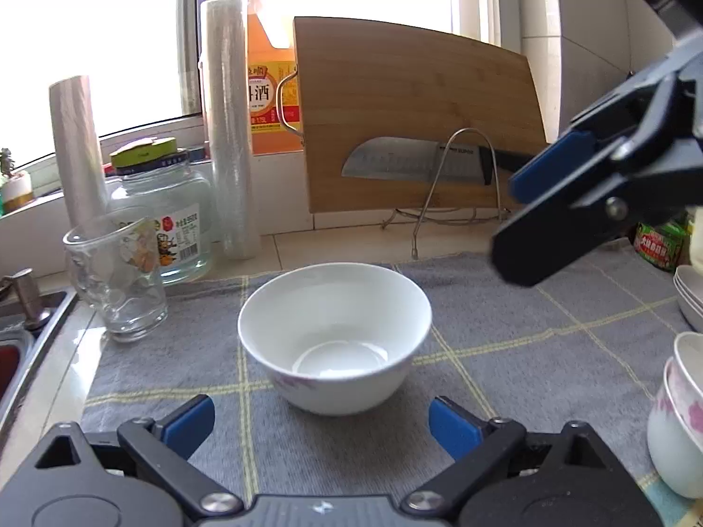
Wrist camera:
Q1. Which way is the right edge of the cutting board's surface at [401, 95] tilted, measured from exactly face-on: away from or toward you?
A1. Away.

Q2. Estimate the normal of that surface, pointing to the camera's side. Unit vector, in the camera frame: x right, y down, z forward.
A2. (0.26, 0.03, -0.96)

